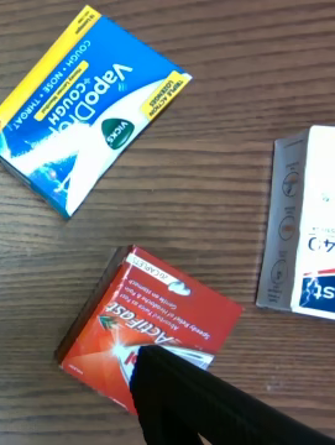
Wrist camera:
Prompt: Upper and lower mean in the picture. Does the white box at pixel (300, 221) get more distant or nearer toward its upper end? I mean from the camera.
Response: more distant

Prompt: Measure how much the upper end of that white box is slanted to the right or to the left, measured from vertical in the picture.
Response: right by 1 deg

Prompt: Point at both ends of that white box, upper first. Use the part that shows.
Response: (301, 126) and (299, 315)

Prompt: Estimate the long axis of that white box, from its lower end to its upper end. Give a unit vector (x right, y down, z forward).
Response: [0.05, -0.98, 0.19]

